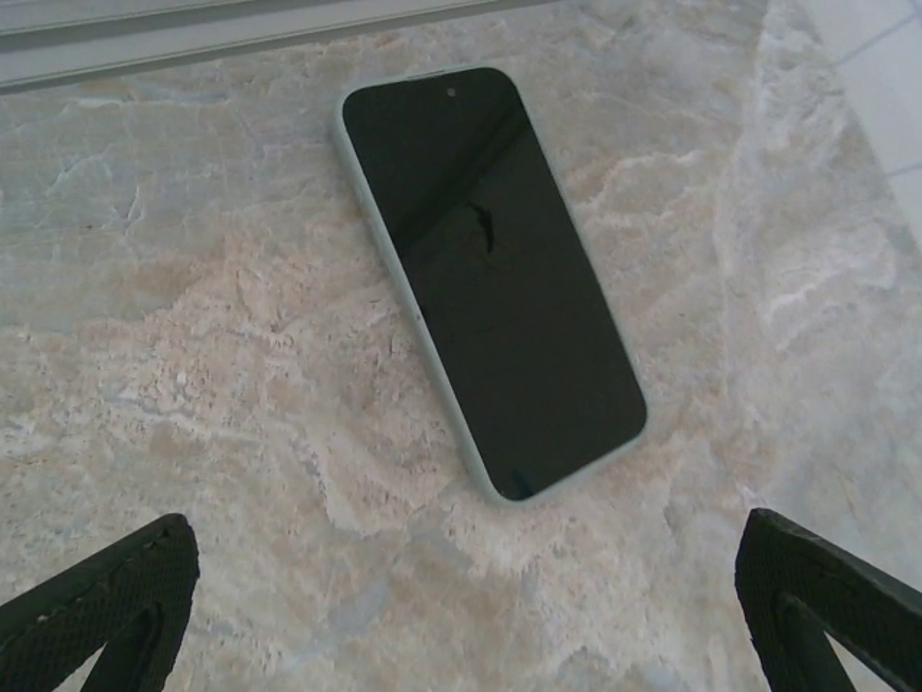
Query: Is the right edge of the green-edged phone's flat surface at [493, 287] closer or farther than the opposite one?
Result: Farther.
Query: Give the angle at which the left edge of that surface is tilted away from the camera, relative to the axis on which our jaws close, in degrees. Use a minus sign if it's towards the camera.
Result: -23
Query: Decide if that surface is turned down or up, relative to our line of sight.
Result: Up.
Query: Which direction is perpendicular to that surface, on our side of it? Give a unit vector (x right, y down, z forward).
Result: [0.37, -0.17, -0.91]
